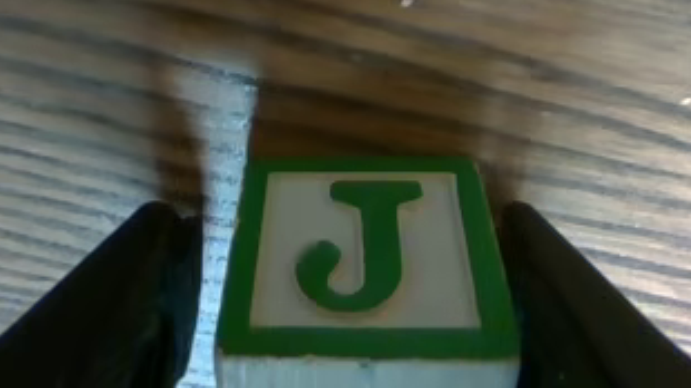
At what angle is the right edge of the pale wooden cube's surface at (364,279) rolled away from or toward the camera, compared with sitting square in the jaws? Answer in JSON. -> {"direction": "toward", "degrees": 1}
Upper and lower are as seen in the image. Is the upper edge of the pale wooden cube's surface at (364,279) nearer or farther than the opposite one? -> Farther.
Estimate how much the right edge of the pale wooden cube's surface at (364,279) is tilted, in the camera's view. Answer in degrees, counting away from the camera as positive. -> 3
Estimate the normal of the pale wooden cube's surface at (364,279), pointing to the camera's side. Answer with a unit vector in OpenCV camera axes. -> [0.02, -0.66, -0.75]
